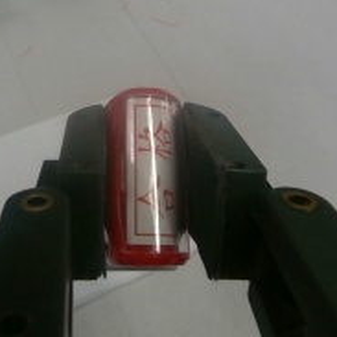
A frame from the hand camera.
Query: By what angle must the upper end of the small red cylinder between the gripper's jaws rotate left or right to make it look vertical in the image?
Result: turn it right by 3°
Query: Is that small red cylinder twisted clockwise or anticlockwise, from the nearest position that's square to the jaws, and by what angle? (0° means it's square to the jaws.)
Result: anticlockwise by 1°
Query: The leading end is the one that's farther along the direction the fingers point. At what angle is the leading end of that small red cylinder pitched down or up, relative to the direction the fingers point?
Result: up by 49°
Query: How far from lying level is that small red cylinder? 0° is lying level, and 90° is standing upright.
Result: 8°
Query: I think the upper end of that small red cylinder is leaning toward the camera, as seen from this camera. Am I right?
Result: no
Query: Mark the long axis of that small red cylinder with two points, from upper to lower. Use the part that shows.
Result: (x=140, y=89) and (x=148, y=266)
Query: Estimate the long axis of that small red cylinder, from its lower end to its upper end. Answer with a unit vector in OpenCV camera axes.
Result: x=-0.06, y=-0.96, z=0.27
